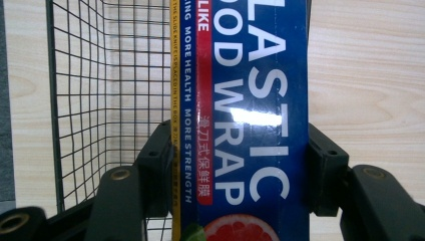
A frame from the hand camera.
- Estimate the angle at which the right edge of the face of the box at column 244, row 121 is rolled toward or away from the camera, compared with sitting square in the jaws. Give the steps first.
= Normal (right, down, forward): (0.11, -0.05, -0.99)
Line between the fingertips: (1.00, 0.00, 0.00)
Result: away from the camera by 7 deg
